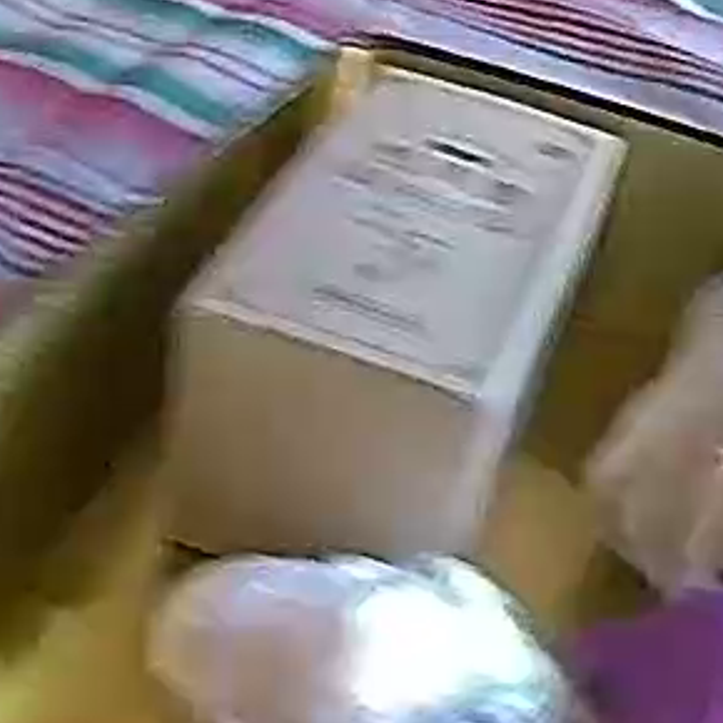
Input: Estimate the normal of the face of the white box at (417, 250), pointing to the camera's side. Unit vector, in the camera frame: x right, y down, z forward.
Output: [0.17, -0.77, -0.61]
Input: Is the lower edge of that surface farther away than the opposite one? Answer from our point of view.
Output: No
